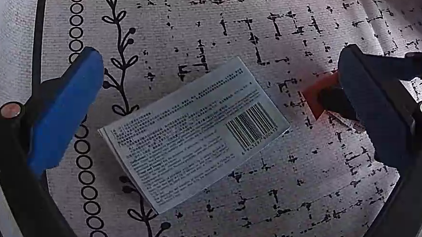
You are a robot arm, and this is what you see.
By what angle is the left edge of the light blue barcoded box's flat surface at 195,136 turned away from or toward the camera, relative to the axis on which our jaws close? 12 deg toward the camera
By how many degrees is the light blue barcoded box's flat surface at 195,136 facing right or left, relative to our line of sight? 9 deg right
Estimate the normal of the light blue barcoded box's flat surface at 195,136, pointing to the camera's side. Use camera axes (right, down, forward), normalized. (0.20, -0.19, -0.96)
